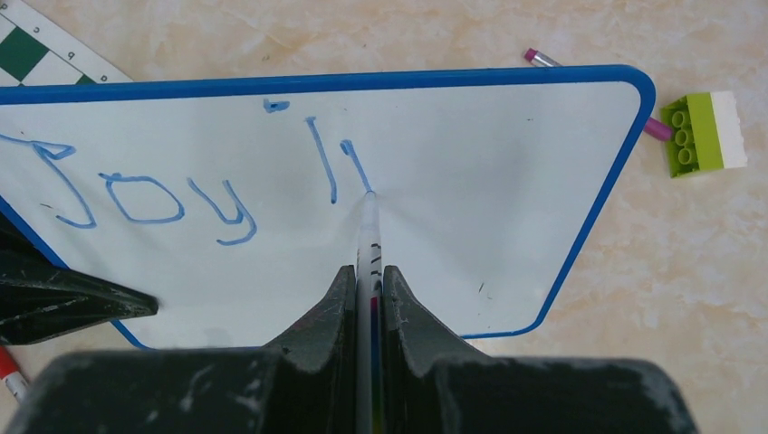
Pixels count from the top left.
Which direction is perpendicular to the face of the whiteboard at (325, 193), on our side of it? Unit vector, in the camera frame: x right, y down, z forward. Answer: (0.05, 0.70, -0.71)
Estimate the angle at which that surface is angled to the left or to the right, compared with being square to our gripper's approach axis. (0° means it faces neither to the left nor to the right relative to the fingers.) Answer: 3° right.
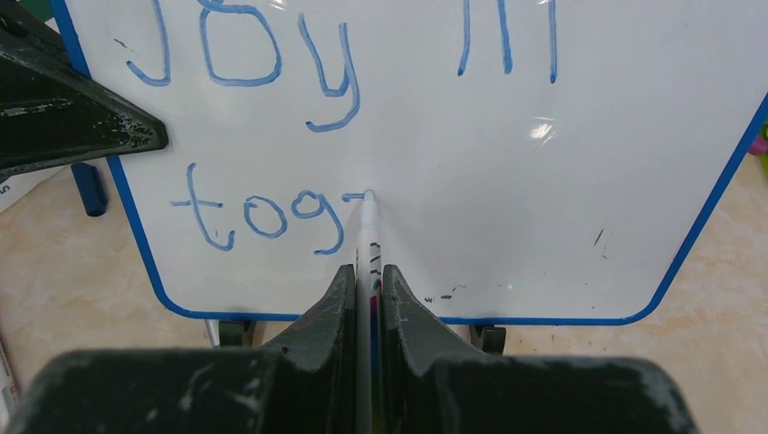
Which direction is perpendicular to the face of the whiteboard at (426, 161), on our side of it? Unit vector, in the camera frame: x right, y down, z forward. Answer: (0.00, 0.52, -0.86)
